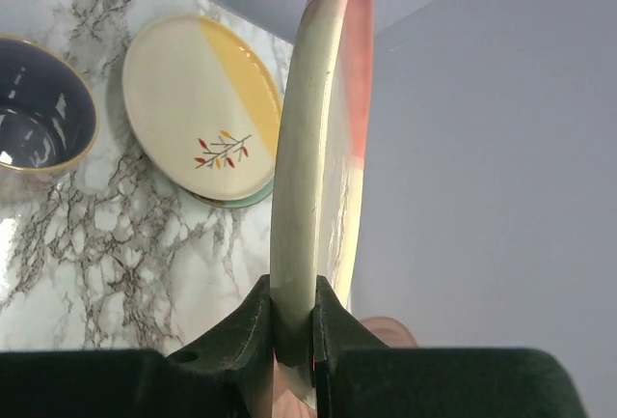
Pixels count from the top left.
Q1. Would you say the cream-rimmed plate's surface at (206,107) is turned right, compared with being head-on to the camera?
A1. Yes

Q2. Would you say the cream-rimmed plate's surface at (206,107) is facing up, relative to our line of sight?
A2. Yes

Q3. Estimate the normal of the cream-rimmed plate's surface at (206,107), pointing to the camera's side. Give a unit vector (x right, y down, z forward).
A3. (0.70, -0.15, -0.70)

